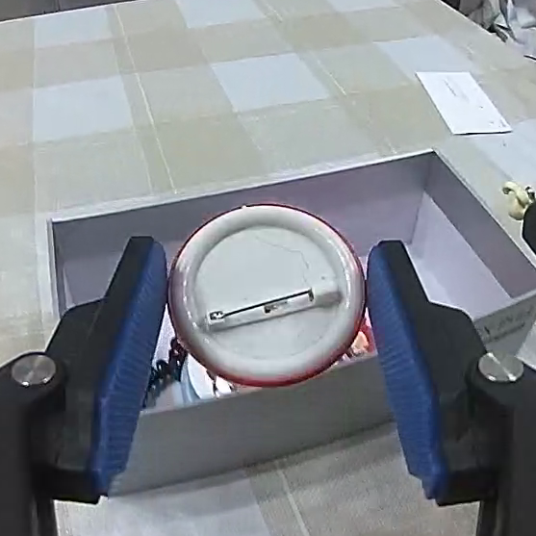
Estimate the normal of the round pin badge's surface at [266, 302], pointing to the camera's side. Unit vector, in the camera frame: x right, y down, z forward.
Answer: x=0.05, y=-0.32, z=-0.95
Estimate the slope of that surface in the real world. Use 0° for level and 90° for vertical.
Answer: 23°
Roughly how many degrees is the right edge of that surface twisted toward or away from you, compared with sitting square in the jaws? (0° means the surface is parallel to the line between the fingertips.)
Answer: Away from me by 2°
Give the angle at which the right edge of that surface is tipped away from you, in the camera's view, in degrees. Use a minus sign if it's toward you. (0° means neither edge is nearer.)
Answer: 3
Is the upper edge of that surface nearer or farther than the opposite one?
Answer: Farther
